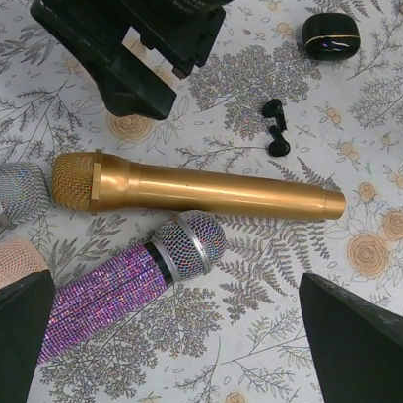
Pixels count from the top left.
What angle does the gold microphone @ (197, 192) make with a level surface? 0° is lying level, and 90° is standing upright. 6 degrees
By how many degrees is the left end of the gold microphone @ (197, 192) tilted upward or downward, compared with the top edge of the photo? up by 6 degrees
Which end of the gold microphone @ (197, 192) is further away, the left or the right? right
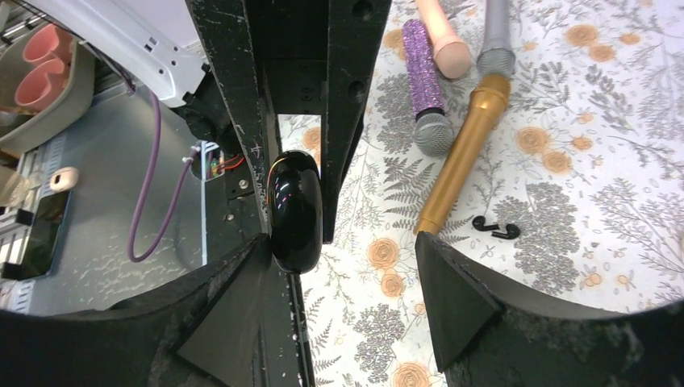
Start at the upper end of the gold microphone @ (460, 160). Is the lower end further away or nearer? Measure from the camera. nearer
